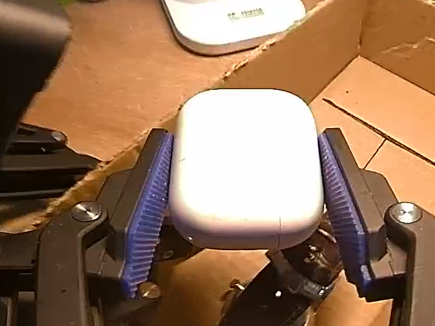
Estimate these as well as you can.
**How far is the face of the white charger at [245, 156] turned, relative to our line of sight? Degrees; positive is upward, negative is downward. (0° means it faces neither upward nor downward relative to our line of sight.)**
28

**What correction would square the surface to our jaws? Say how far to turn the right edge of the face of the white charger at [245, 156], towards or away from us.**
0 deg

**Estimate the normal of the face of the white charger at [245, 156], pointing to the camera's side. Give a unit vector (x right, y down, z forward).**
x=-0.05, y=-0.46, z=-0.89

